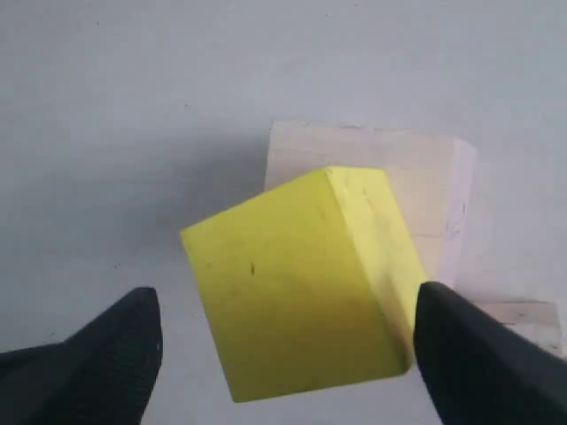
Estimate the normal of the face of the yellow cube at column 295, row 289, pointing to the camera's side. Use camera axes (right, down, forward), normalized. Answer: [-0.48, 0.06, -0.88]
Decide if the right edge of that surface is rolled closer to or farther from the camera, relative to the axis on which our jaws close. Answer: closer to the camera
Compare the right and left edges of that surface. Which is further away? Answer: the left edge
